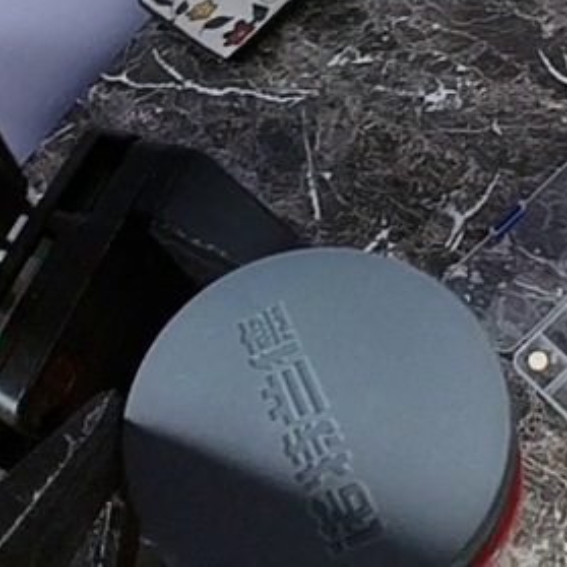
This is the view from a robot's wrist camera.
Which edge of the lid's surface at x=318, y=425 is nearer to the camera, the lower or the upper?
The lower edge.
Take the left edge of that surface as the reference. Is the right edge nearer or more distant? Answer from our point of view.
Nearer.
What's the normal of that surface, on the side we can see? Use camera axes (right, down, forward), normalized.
(-0.38, -0.44, -0.81)
